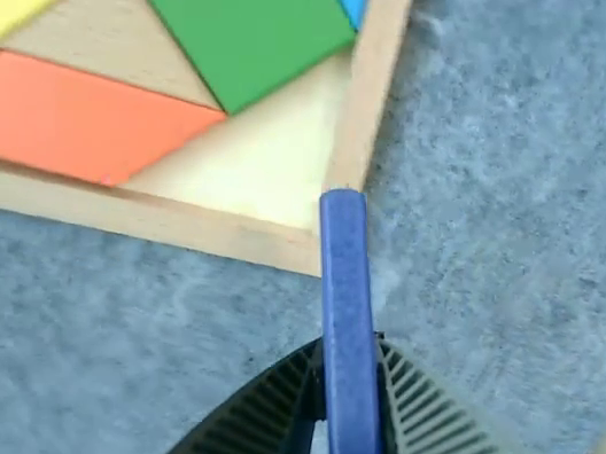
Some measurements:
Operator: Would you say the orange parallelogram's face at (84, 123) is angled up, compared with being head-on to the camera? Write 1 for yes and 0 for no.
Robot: 0
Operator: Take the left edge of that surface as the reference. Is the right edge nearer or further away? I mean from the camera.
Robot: Nearer.
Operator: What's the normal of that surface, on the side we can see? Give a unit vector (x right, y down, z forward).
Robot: (-0.07, 0.37, -0.93)
